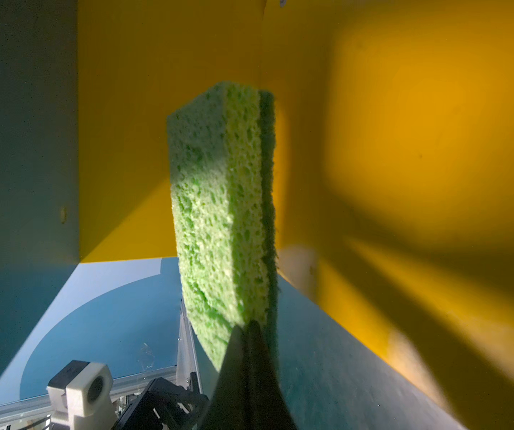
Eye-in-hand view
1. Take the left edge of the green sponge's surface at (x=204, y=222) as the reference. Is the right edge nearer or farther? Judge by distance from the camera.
Nearer
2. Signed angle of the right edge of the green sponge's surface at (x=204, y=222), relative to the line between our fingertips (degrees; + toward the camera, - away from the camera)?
55
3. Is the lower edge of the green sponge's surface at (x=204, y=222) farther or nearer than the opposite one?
Farther
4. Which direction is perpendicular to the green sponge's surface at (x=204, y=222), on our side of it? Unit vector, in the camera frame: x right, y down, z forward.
(-0.77, 0.12, -0.62)
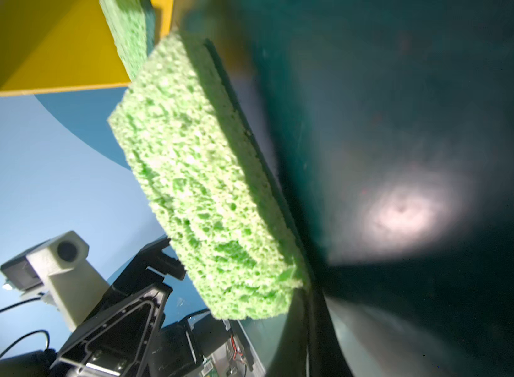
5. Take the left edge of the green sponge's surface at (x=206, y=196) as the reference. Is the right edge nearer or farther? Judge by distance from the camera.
Nearer
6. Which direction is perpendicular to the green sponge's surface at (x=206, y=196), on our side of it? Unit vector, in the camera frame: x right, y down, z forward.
(-0.51, 0.34, -0.79)
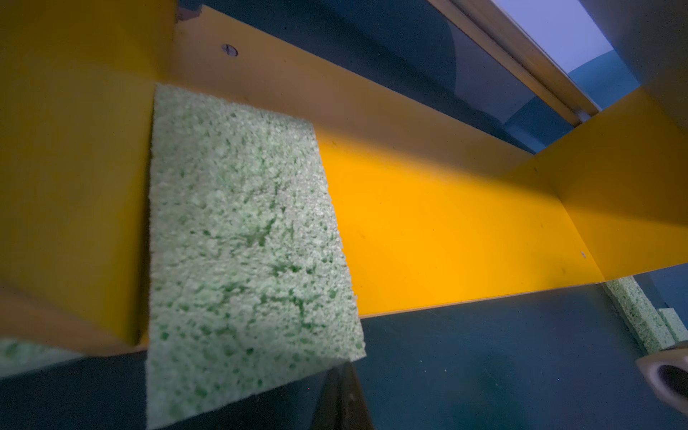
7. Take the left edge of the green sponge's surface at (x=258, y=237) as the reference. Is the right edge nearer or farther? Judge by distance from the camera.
Farther
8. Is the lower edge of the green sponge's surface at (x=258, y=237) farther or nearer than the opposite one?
Nearer
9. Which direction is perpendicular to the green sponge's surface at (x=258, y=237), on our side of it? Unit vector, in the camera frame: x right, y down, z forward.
(0.45, -0.46, -0.76)
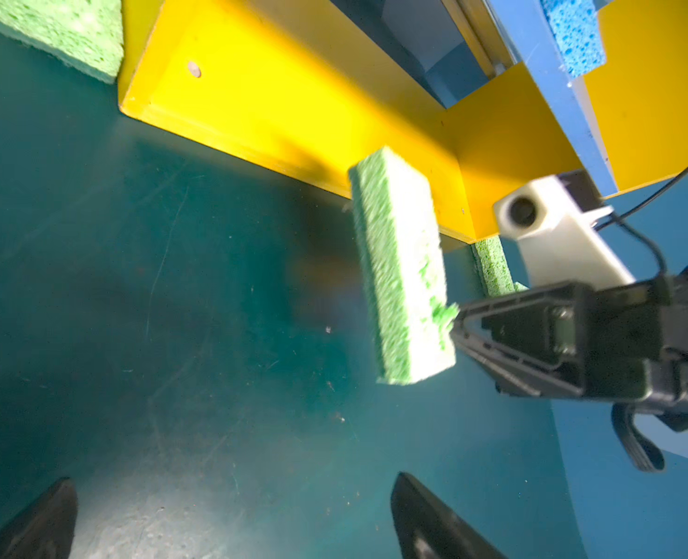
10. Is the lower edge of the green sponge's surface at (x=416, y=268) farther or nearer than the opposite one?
Nearer
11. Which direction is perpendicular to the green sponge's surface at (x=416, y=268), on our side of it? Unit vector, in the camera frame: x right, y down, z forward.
(0.82, -0.18, -0.55)
